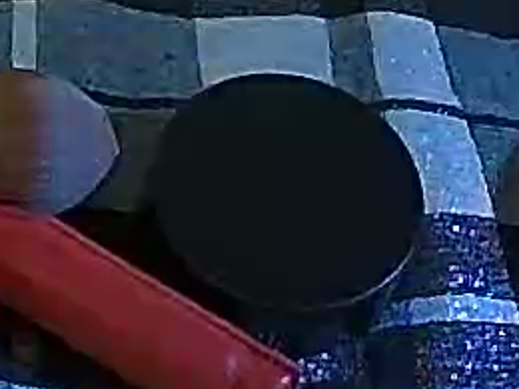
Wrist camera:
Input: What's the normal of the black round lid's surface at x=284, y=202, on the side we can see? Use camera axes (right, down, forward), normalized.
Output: (0.22, -0.55, -0.81)
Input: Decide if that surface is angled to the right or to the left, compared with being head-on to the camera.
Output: Right
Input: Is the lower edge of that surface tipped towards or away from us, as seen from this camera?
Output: Towards
